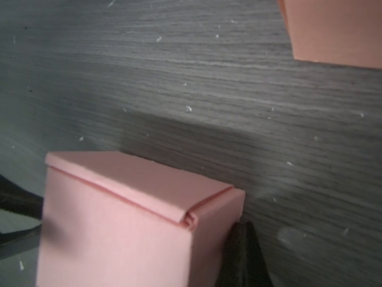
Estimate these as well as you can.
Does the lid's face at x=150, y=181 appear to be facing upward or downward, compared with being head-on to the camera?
up

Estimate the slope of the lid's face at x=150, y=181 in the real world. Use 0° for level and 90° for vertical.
89°

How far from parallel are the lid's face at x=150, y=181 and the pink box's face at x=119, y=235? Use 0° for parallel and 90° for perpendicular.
88°

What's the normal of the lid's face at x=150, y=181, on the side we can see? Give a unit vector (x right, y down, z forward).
[0.12, -0.98, -0.13]

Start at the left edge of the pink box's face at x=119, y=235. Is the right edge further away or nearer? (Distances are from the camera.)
nearer

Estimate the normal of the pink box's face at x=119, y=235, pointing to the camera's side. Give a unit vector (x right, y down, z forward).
[-0.61, 0.06, -0.79]

